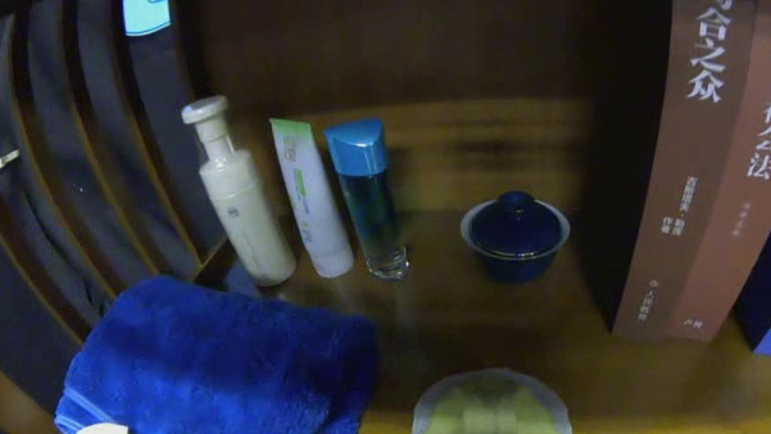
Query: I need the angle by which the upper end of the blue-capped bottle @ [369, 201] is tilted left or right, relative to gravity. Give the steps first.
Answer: Ends: upper [350, 121]; lower [392, 281]
Axis, lower to upper (right, down, forward): x=-0.18, y=-0.82, z=-0.55
Up: x=-0.20, y=-0.82, z=-0.53
Result: 1° right
